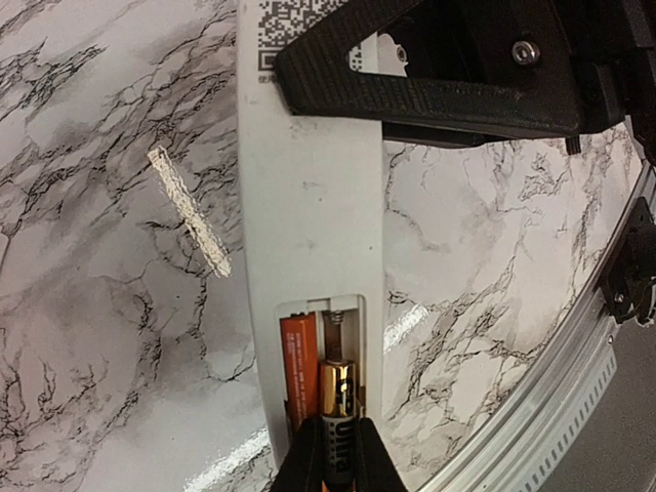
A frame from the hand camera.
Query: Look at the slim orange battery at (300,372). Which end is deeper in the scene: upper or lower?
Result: lower
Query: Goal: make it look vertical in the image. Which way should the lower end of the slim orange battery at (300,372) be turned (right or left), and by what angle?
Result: turn it 2° left
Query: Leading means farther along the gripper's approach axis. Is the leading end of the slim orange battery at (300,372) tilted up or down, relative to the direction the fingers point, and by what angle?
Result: 71° up
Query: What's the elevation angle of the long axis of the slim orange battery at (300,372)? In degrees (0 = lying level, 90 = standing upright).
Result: 12°
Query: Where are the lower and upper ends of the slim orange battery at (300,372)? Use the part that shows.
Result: (303,431) and (299,313)
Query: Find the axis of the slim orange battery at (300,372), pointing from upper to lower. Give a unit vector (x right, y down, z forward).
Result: x=0.00, y=1.00, z=0.07
